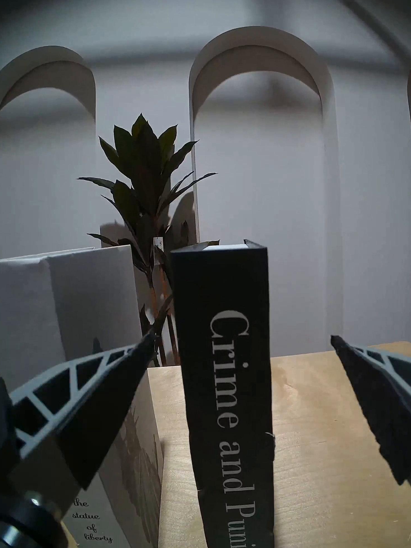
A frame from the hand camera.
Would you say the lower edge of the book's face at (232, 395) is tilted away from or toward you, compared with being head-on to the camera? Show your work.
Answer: Normal (right, down, forward): x=-0.14, y=0.15, z=-0.98
Result: Away from me.
